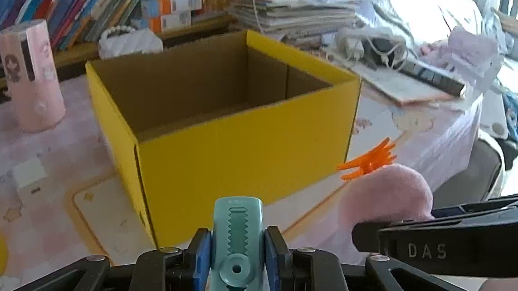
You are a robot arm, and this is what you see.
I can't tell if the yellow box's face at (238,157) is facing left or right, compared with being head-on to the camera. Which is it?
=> right
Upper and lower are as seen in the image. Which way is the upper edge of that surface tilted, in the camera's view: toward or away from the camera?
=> toward
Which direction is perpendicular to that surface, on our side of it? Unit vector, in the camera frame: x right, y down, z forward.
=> (0.57, 0.49, -0.66)
